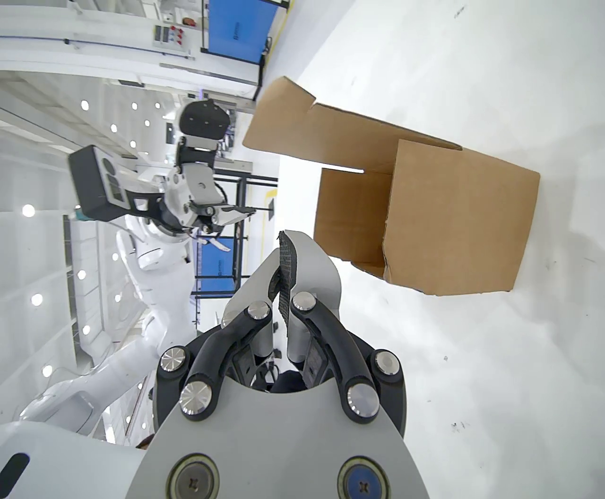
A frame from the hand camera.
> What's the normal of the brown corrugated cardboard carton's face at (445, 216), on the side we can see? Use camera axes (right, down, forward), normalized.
x=0.23, y=0.21, z=-0.95
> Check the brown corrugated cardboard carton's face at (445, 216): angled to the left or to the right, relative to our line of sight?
Right
